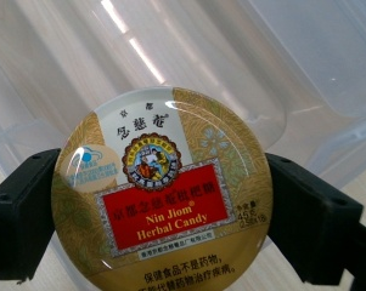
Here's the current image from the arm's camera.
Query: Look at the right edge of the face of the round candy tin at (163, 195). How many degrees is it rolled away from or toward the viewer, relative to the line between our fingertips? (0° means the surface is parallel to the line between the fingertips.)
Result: 1° toward.
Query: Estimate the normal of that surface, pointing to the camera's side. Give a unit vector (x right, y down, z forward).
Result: x=0.18, y=-0.01, z=-0.98
